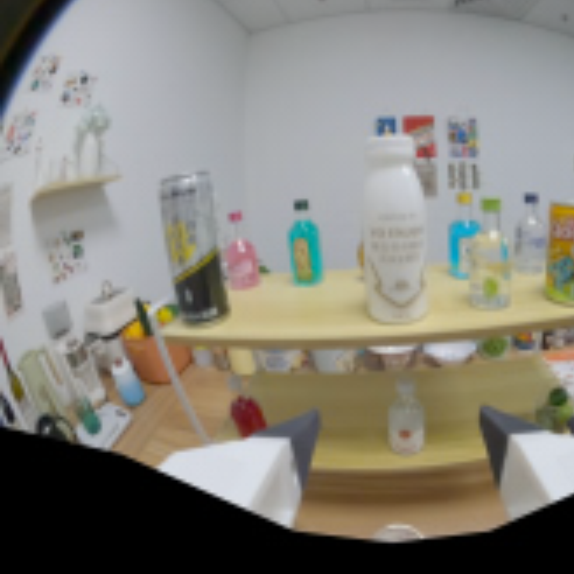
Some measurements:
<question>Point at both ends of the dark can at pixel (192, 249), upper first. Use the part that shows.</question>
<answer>(185, 174) and (207, 323)</answer>
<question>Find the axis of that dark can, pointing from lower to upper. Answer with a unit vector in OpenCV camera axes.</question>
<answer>[-0.14, -0.95, -0.29]</answer>
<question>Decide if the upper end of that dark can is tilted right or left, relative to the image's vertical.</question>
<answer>left</answer>
